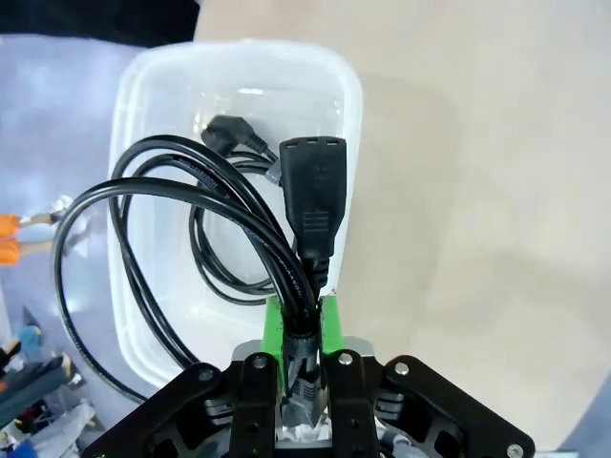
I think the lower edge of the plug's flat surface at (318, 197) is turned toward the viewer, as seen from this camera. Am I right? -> no
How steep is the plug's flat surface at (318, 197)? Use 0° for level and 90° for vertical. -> 18 degrees
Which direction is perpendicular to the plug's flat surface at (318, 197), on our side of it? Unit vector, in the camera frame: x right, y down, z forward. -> (-0.02, 0.39, -0.92)
